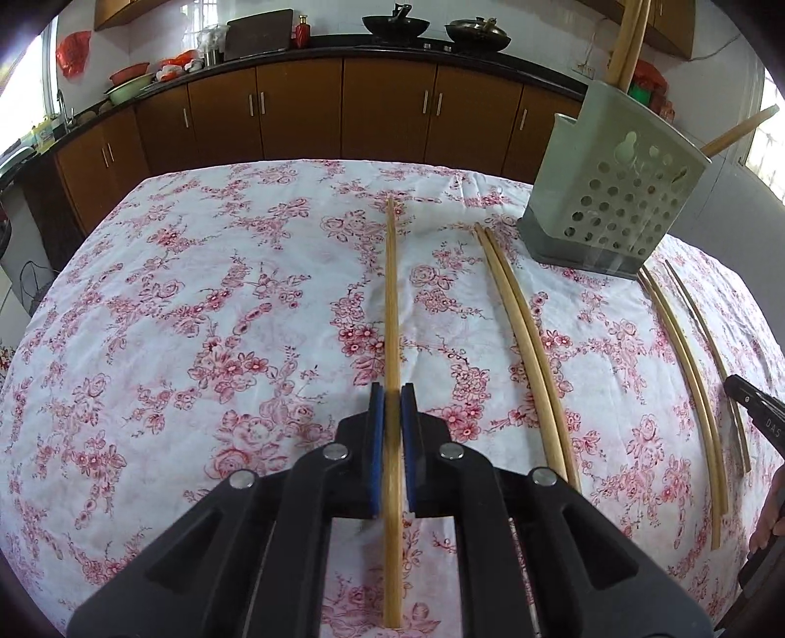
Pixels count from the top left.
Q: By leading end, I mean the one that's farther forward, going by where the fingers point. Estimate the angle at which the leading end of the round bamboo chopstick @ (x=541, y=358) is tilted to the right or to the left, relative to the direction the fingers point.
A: To the left by 3 degrees
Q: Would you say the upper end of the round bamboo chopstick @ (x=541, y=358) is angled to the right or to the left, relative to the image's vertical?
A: To the left
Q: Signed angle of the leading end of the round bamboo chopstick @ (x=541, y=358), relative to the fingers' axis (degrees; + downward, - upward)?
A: -36
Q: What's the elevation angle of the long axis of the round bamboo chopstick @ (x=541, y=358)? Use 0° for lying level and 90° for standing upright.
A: 0 degrees
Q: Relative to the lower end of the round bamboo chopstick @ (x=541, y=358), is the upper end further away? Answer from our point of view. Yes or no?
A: Yes
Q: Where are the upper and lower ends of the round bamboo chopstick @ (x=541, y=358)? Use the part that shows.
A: (x=487, y=226) and (x=576, y=494)
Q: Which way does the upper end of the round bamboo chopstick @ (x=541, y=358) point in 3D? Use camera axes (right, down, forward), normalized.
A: (-0.04, -0.78, 0.62)
